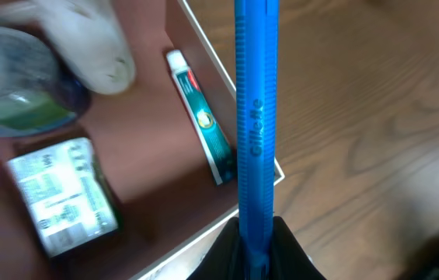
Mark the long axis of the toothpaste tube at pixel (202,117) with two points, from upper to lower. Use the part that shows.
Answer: (172,50) and (230,180)
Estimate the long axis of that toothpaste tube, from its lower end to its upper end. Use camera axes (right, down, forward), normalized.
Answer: (-0.40, -0.91, -0.09)
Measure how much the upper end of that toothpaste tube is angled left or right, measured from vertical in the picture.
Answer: 24° left
